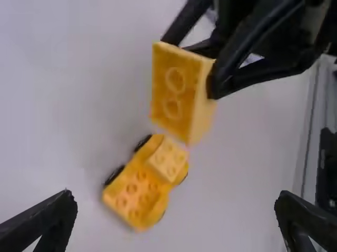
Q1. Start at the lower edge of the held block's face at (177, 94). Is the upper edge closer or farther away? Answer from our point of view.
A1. Closer.

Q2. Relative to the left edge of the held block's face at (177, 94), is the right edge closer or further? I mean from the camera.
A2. Closer.

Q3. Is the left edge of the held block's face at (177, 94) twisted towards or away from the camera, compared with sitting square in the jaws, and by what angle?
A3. 38° away from the camera.

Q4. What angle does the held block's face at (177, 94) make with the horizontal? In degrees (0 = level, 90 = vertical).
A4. 82°.

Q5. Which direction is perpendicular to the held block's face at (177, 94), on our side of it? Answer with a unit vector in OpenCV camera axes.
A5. [-0.64, 0.26, -0.73]

